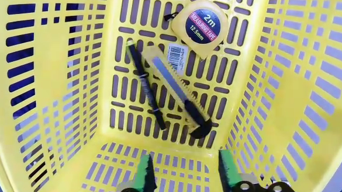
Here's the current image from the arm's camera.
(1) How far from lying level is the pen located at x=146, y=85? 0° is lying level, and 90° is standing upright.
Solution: 1 degree.
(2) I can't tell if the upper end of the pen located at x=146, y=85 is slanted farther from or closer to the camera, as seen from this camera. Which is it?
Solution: Closer to the camera.
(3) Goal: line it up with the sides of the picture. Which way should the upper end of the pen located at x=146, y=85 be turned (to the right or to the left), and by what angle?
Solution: Turn it to the right by 21 degrees.
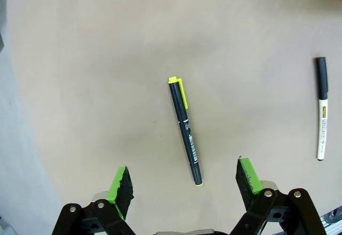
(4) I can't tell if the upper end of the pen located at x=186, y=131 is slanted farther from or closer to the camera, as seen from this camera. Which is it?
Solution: Closer to the camera.
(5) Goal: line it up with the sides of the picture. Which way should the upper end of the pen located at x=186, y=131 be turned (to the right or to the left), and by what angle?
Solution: Turn it to the right by 13 degrees.
